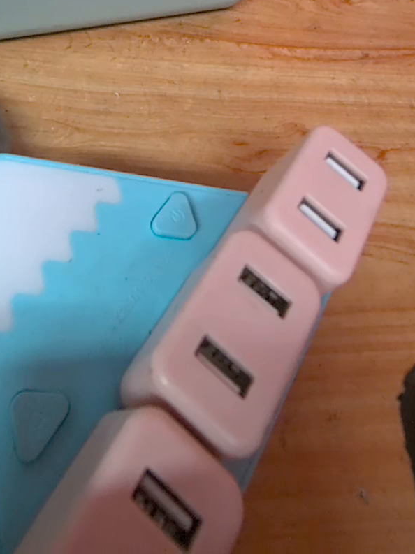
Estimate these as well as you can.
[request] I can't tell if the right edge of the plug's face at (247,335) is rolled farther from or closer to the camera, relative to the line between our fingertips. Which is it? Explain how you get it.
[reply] Normal (right, down, forward): (0.30, -0.33, -0.90)
Line between the fingertips: (1.00, 0.00, 0.07)
Result: farther from the camera
